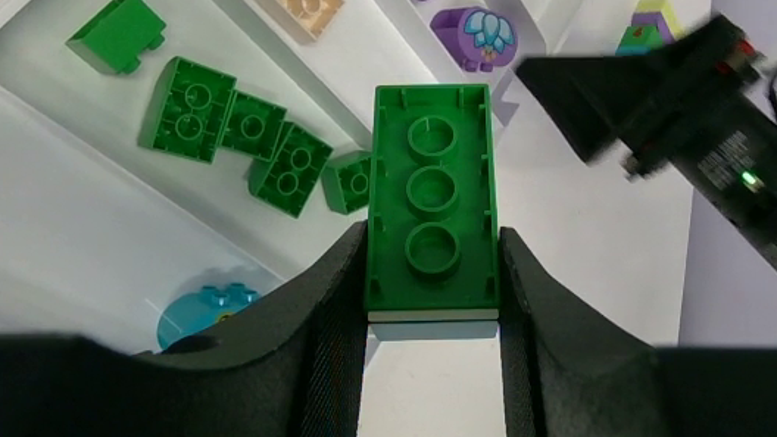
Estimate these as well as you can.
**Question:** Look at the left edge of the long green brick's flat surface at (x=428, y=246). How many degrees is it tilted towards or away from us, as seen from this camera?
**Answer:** away from us by 1 degree

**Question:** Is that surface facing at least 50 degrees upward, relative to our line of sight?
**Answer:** no

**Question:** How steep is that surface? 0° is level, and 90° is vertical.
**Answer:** 60 degrees

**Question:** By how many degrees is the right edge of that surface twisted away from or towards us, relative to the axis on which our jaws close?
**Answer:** away from us by 2 degrees

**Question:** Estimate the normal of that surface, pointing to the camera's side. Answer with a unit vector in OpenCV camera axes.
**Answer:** x=-0.06, y=-0.54, z=-0.84

